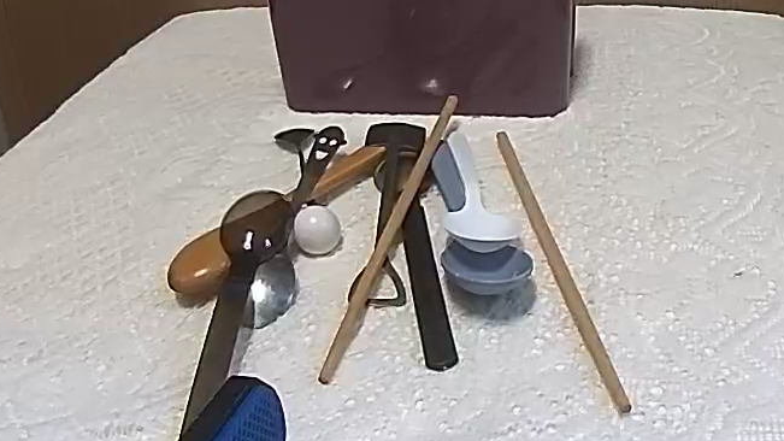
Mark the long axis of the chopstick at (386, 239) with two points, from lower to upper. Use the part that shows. (322, 383) and (455, 96)
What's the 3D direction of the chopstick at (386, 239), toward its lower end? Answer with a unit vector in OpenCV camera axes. x=-0.30, y=0.62, z=-0.73
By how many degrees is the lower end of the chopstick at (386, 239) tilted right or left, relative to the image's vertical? 25 degrees left
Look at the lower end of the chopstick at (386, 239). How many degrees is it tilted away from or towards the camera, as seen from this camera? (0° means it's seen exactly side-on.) 48 degrees towards
